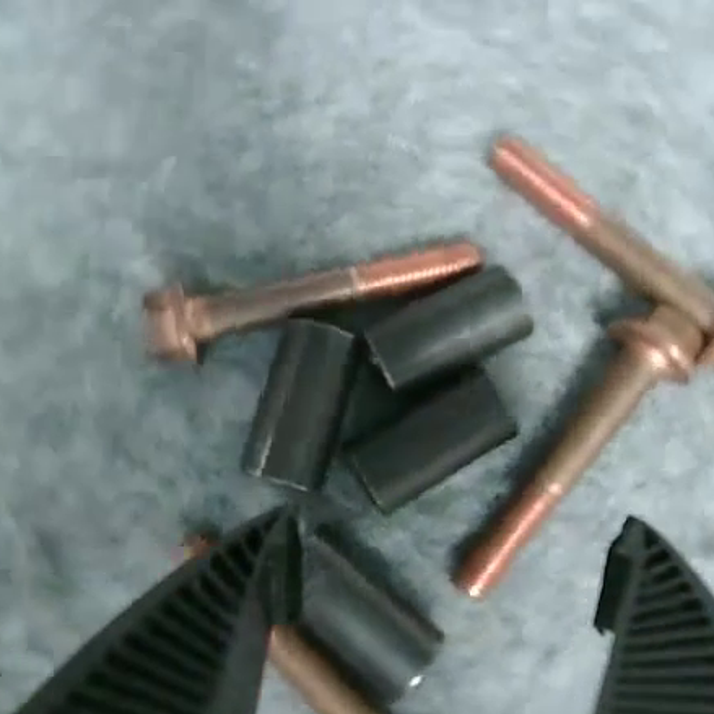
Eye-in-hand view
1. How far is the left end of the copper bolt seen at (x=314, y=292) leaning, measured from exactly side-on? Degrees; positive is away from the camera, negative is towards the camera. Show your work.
Ends: left (x=146, y=332); right (x=480, y=252)
Axis, right to left (right, down, forward): [-0.96, 0.24, -0.15]
Result: -7
